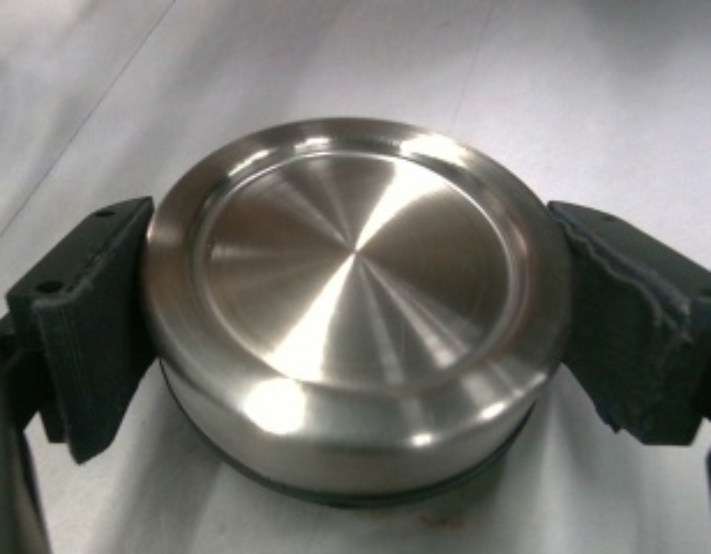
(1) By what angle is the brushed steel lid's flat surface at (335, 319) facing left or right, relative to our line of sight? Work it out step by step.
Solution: Normal (right, down, forward): x=0.06, y=-0.55, z=-0.84
Result: 2 degrees right.
